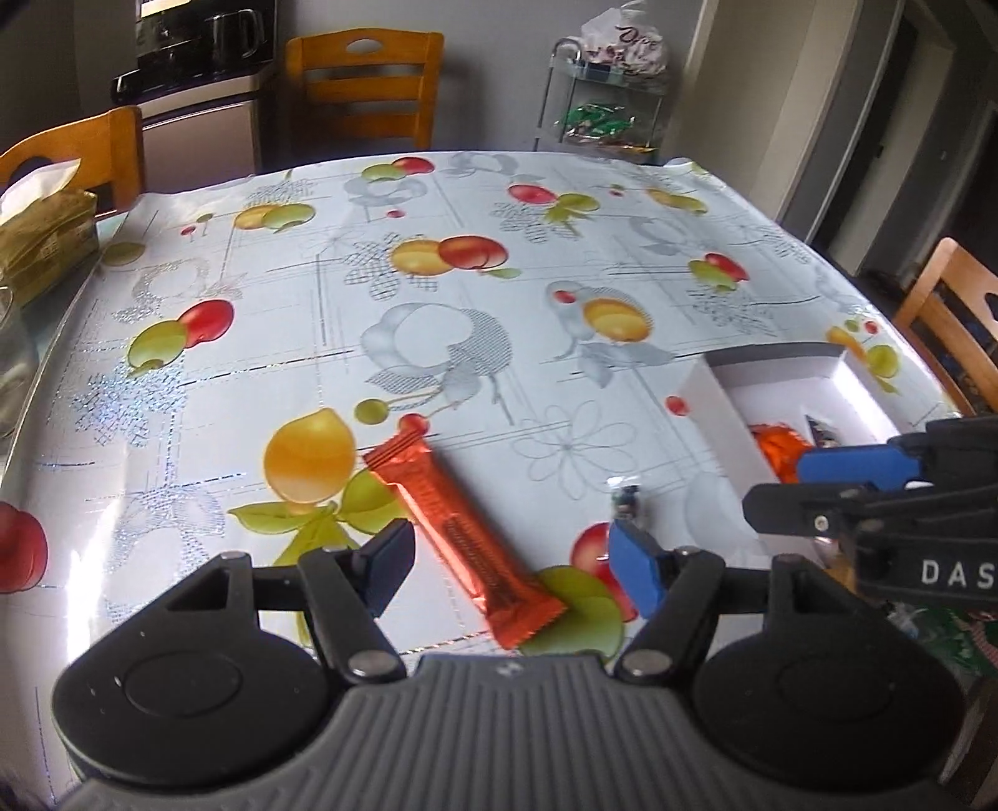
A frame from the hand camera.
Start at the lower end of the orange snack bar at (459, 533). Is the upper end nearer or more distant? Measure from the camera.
More distant
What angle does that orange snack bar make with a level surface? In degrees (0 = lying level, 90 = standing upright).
4 degrees
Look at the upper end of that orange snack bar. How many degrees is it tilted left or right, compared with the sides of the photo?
Left by 35 degrees
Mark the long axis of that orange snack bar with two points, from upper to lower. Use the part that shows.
(387, 427) and (535, 635)
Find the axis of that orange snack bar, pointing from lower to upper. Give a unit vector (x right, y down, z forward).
(-0.57, -0.63, 0.54)
